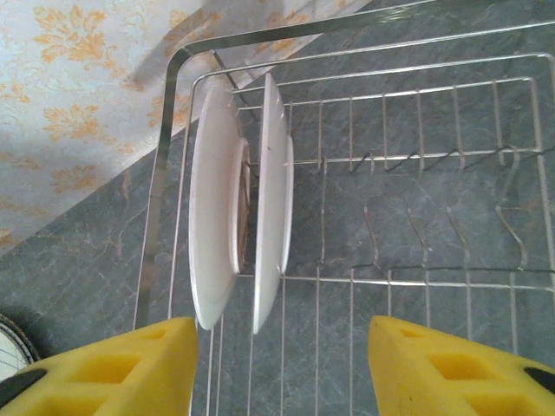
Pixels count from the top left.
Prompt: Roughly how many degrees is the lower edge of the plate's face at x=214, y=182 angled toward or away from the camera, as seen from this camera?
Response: away by 2 deg

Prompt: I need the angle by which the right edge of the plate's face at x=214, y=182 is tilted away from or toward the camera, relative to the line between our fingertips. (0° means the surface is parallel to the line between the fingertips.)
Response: away by 72 deg

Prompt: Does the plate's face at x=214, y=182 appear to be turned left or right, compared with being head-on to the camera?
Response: right

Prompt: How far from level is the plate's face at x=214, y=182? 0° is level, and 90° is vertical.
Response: 90 deg

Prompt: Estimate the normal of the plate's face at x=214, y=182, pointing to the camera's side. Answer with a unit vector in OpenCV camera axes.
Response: [0.95, 0.04, -0.31]

